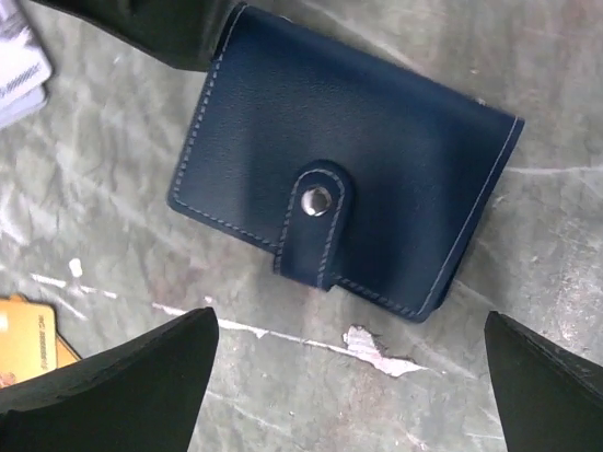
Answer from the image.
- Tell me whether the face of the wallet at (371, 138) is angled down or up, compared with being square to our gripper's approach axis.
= Up
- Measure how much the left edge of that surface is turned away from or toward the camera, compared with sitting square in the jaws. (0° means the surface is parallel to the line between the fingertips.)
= 6° away
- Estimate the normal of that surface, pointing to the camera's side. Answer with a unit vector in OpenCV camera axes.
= [-0.25, 0.11, -0.96]
